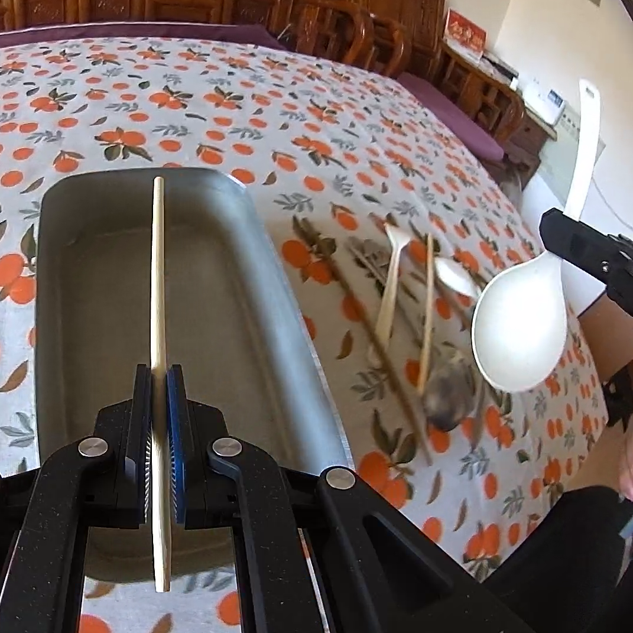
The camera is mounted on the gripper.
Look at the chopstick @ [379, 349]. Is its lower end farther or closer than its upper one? Closer
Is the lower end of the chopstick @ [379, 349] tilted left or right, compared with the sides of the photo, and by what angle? 27° right
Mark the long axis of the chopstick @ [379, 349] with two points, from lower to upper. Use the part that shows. [430, 466] and [315, 238]
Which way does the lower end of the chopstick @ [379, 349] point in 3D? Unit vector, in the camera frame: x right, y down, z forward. (0.45, 0.84, -0.31)
